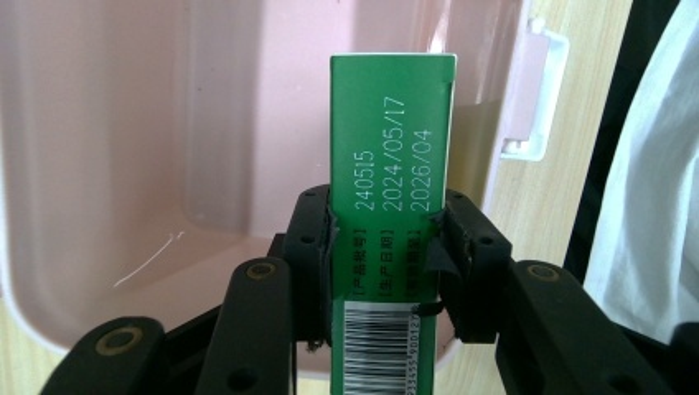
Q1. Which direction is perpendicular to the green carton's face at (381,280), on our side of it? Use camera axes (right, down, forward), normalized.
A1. (-0.06, 0.10, -0.99)

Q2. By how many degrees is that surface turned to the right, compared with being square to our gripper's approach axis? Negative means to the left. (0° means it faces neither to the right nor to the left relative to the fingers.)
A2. -3

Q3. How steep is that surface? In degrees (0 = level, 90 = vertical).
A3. 9 degrees.

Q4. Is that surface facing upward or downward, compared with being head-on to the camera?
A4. Down.

